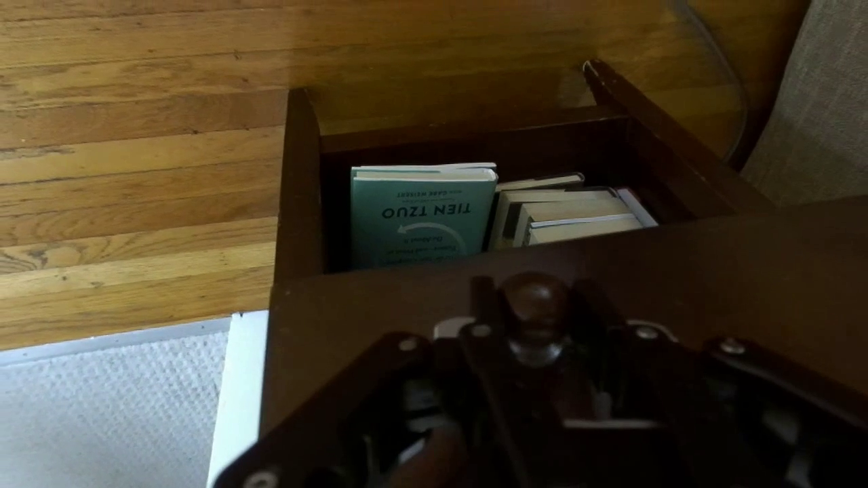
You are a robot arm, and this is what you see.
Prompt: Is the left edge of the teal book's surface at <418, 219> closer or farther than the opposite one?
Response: Closer

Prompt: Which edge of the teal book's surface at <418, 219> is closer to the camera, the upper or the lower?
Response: The upper edge

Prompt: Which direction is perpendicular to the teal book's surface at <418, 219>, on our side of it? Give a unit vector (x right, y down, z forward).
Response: [0.19, 0.61, -0.77]

